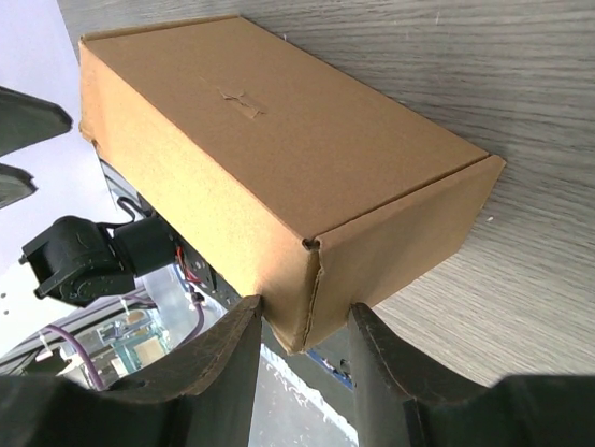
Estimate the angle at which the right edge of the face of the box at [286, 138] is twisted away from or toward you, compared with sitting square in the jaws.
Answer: 5° away.
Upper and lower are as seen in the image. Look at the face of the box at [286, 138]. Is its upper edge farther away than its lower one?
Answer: Yes.
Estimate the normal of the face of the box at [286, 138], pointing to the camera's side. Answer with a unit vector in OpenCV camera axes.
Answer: (0.07, -0.76, -0.65)
